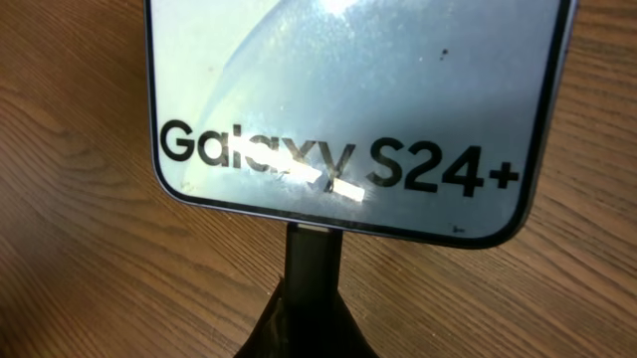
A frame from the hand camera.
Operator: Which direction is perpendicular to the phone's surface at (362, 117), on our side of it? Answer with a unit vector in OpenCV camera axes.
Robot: x=-0.23, y=0.22, z=-0.95
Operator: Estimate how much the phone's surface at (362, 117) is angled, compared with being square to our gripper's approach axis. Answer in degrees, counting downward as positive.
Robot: -12
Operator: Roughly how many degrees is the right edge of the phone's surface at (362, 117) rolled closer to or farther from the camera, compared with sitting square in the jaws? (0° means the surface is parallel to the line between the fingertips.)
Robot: 13° closer.
